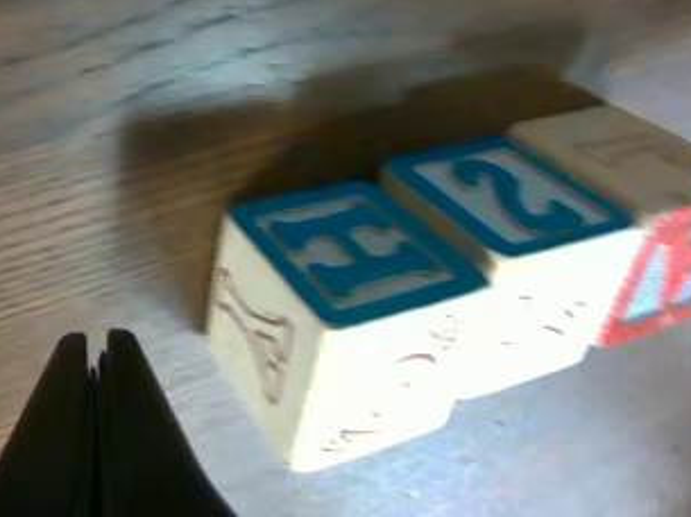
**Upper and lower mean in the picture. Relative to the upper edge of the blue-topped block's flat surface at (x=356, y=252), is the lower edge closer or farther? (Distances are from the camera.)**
closer

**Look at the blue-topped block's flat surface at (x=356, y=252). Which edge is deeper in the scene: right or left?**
the right edge

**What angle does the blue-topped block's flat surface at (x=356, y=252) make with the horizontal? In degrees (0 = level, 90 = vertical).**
86°

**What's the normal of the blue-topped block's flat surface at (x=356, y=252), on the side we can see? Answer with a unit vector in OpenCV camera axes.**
x=0.21, y=-0.73, z=-0.65

